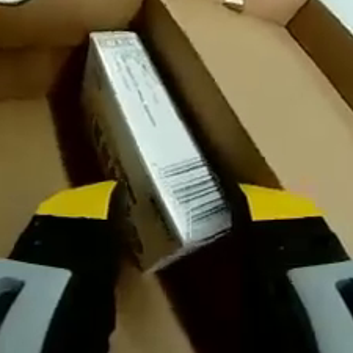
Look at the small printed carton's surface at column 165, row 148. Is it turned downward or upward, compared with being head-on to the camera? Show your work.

Normal (right, down, forward): (0.28, -0.45, -0.85)
Result: Up

